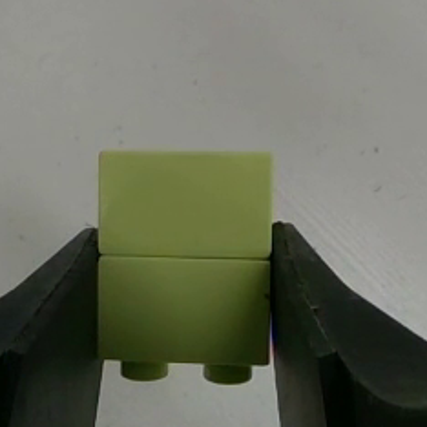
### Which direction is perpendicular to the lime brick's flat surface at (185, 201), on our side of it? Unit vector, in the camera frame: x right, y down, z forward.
(-0.05, 0.08, -1.00)

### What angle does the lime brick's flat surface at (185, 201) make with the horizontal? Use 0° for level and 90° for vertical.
15 deg.

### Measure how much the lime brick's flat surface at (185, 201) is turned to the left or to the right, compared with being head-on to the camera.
To the left by 5 deg.

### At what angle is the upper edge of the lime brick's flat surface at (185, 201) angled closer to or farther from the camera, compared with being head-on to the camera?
Closer to the camera by 3 deg.

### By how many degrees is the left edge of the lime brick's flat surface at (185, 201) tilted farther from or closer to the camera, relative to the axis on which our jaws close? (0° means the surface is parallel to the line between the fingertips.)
Farther from the camera by 3 deg.

